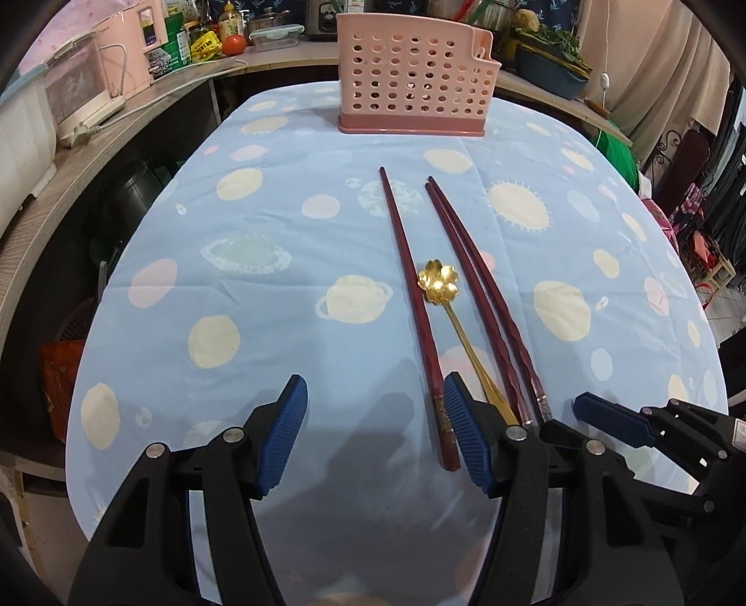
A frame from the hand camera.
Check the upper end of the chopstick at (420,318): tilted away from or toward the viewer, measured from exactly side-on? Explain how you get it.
Ends: upper (380,167); lower (451,471)
Axis, lower to upper (right, down, forward): (-0.13, -0.85, 0.50)
Result: away from the viewer
